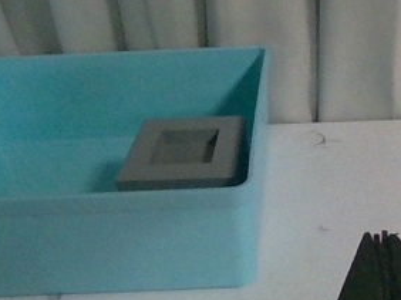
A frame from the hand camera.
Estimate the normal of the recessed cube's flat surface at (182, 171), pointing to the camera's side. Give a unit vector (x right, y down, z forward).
x=-0.15, y=-0.79, z=-0.60
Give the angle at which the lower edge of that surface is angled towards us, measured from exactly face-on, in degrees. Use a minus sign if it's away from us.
51
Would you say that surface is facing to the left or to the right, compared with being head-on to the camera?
left
